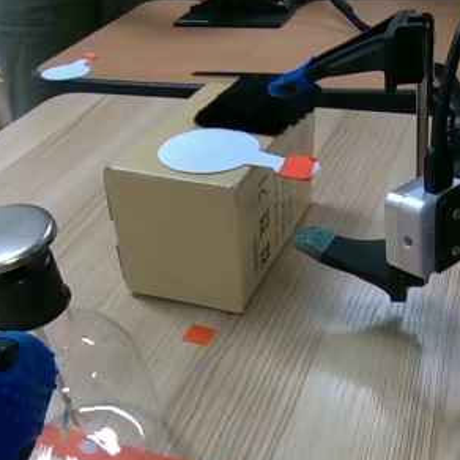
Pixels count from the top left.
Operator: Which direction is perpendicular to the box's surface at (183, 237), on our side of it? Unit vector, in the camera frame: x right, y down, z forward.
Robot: (-0.38, 0.47, -0.80)
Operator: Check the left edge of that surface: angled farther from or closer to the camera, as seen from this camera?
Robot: Farther
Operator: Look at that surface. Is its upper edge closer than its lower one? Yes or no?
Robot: Yes
